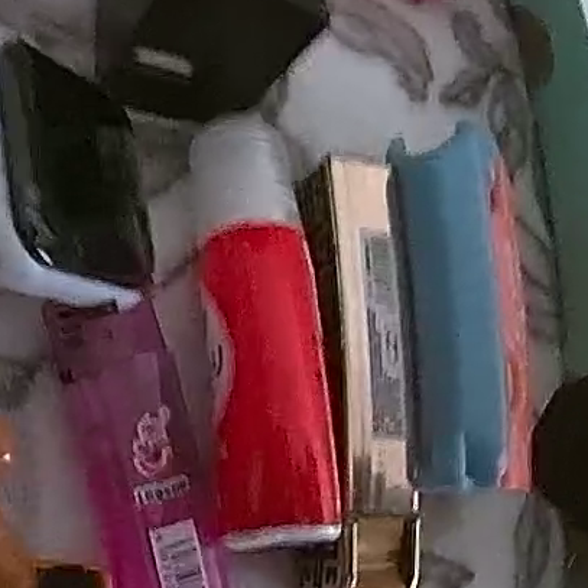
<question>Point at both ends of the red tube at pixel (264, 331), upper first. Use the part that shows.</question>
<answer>(231, 117) and (282, 547)</answer>
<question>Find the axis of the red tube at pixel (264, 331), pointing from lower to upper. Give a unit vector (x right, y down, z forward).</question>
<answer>(-0.13, -0.94, 0.32)</answer>
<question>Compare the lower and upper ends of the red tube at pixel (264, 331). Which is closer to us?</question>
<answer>lower</answer>
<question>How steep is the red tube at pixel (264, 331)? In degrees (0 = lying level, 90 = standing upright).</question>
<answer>6 deg</answer>
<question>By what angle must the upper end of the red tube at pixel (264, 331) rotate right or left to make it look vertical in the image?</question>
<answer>turn it right by 7 deg</answer>
